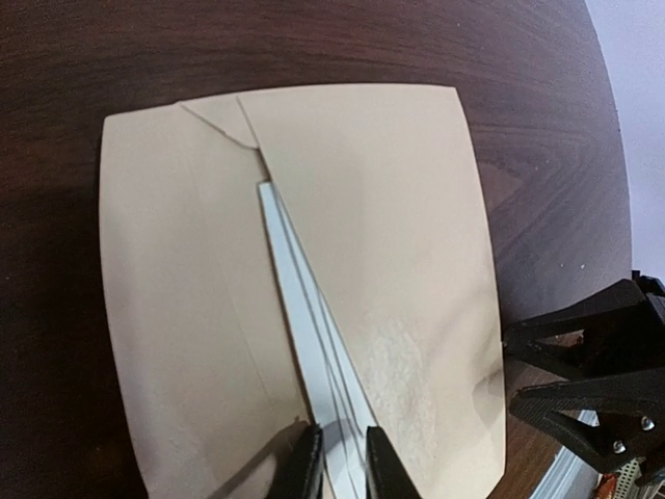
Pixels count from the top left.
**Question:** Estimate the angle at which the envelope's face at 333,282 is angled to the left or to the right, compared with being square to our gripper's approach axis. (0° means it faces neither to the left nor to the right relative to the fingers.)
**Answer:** 38° to the right

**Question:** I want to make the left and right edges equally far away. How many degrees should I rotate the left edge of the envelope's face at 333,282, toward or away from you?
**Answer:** turn it 34° away from me

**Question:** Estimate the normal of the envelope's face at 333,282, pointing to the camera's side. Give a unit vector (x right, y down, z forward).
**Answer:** (0.56, 0.01, -0.83)

